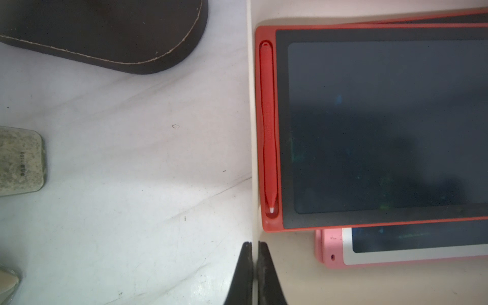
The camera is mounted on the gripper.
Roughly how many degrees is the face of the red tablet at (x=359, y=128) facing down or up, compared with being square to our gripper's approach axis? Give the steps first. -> Normal (right, down, forward): x=0.02, y=0.02, z=-1.00
Fingers: x=0.04, y=-0.45, z=0.89
Result: 26 deg up.
